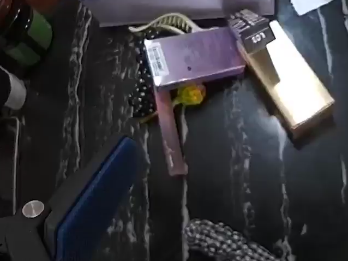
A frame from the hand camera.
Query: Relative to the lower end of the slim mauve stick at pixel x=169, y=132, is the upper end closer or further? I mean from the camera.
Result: Further
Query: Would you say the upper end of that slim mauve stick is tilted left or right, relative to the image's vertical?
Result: Left
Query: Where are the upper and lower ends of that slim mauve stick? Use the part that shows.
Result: x=160, y=86 and x=179, y=177
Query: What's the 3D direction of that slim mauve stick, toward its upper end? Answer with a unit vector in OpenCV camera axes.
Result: (-0.19, -0.96, 0.18)
